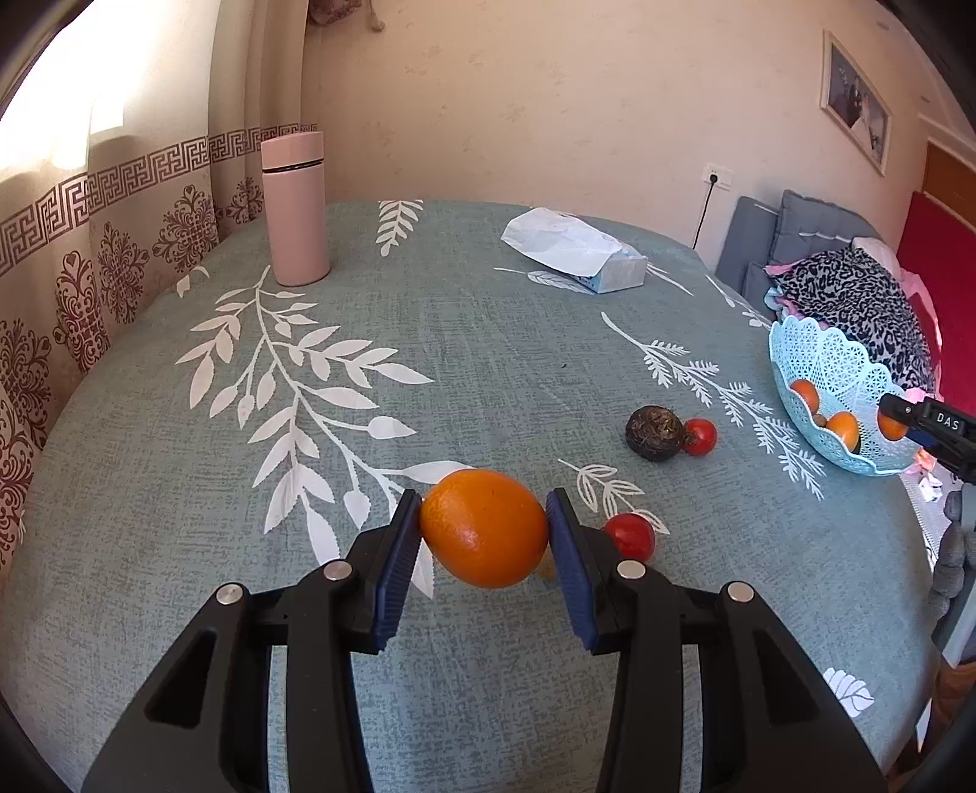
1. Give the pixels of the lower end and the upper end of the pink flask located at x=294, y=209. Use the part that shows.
x=303, y=285 and x=290, y=133
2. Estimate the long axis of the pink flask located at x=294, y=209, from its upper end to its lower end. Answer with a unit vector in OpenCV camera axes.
(-0.12, 0.72, 0.68)
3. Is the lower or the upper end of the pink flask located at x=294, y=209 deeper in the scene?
Lower.
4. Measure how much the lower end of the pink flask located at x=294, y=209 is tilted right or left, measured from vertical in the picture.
Right by 5 deg.
